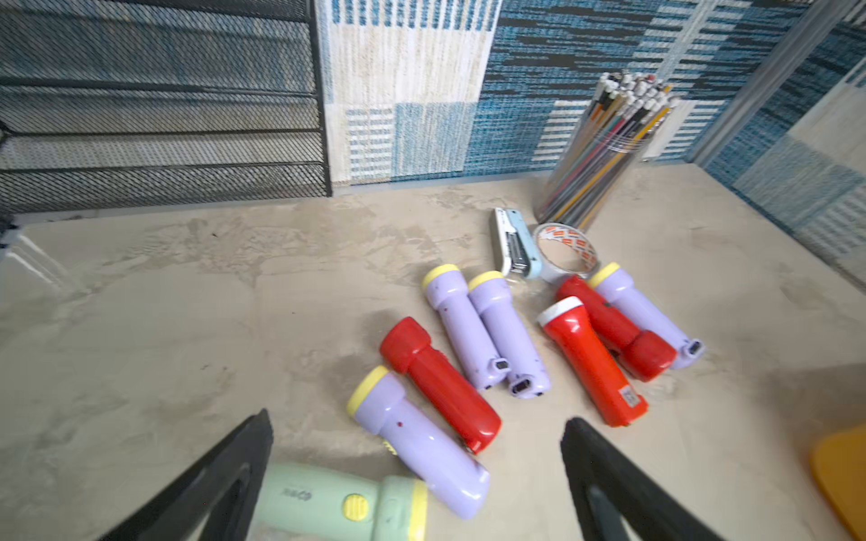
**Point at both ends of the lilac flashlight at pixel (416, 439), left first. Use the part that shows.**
(360, 383) and (481, 505)

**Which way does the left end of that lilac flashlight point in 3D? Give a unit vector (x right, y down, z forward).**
[-0.78, -0.60, 0.18]

